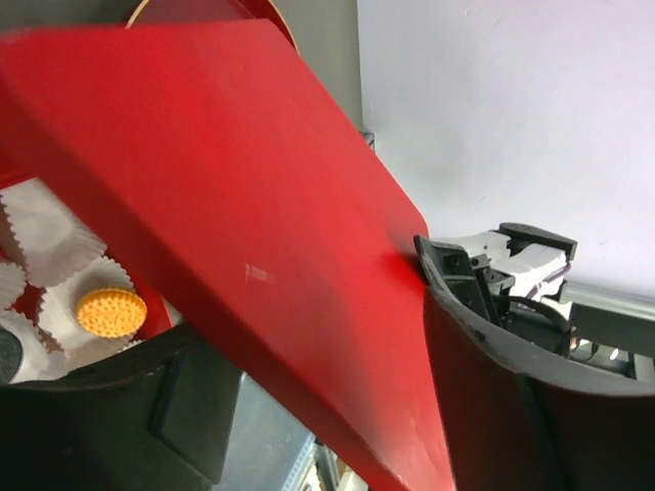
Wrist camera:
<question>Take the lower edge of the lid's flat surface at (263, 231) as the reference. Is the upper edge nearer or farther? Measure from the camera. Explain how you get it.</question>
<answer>Normal (right, down, forward): [0.79, -0.46, -0.41]
Result: Farther.</answer>
